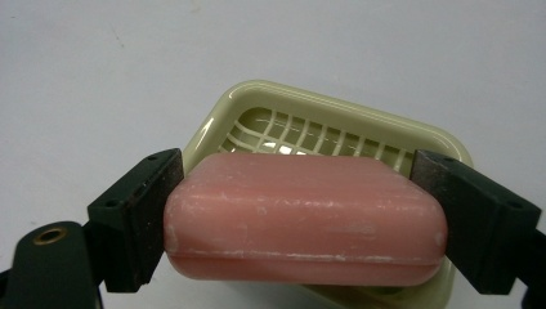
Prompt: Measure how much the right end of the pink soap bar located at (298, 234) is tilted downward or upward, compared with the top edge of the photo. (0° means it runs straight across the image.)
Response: downward by 2°

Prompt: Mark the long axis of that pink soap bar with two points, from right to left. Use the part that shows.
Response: (448, 240) and (162, 228)

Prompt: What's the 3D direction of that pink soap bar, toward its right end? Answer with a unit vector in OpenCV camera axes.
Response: x=1.00, y=0.04, z=0.00

